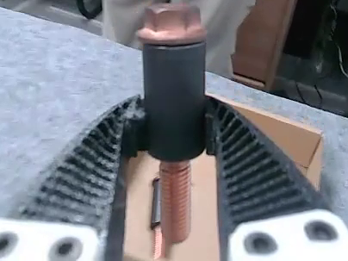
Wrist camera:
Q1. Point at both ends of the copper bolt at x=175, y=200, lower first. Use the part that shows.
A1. x=177, y=242 and x=174, y=161

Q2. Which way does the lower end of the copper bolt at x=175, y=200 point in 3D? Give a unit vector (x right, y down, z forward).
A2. (0.04, 0.82, 0.57)

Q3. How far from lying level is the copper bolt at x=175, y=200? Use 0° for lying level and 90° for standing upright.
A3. 76 degrees

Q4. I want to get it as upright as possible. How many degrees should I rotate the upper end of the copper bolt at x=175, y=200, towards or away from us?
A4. turn it 13 degrees towards us

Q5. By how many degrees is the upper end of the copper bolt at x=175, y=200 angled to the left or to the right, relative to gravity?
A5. 5 degrees left

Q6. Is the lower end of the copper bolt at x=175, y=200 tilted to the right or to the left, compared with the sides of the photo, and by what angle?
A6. 2 degrees right

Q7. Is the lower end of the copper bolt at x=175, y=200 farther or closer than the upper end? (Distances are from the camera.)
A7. farther

